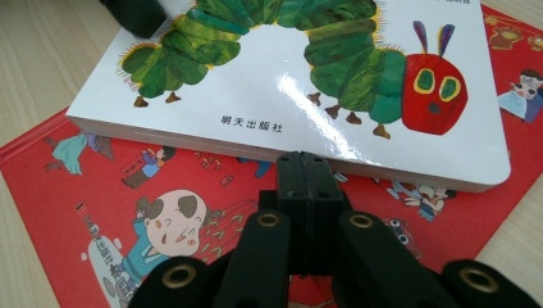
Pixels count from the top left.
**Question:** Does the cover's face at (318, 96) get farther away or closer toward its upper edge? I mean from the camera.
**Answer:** farther away

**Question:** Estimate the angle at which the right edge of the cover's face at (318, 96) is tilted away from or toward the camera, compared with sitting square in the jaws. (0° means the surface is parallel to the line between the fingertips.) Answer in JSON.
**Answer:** {"direction": "toward", "degrees": 3}

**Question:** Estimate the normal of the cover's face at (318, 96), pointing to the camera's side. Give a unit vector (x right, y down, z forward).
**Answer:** [-0.04, -0.44, -0.90]

